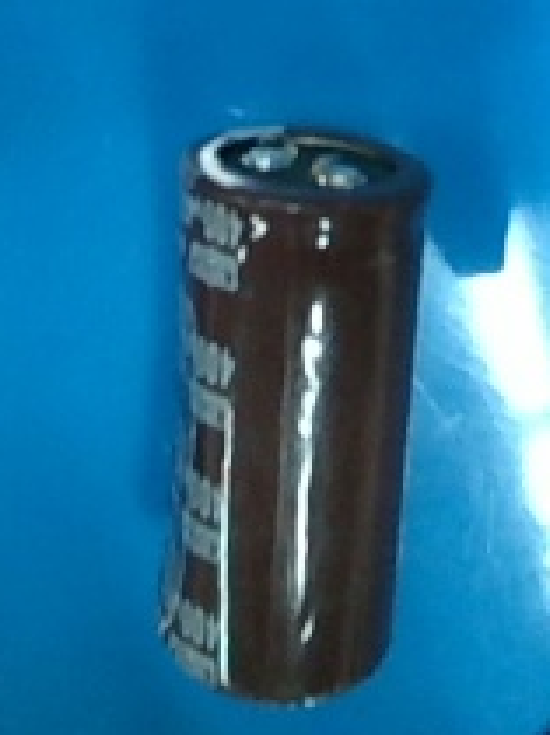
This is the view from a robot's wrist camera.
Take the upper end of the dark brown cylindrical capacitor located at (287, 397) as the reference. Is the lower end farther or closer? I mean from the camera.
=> Farther
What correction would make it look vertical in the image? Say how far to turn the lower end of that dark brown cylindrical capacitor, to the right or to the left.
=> Turn it 7 degrees right
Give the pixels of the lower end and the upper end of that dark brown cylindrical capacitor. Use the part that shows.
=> (251, 697) and (320, 130)
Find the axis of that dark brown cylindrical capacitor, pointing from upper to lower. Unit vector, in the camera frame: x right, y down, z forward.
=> [-0.11, 0.86, 0.49]
